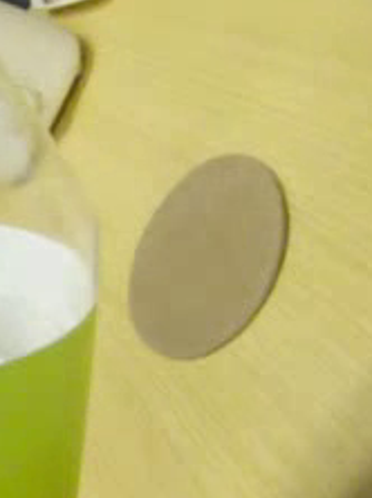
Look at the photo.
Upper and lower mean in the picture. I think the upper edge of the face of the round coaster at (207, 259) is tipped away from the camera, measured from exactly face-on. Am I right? Yes.
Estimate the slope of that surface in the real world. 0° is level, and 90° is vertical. 1°.
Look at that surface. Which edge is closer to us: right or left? Right.
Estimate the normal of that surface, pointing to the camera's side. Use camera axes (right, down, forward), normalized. x=-0.77, y=-0.35, z=-0.53
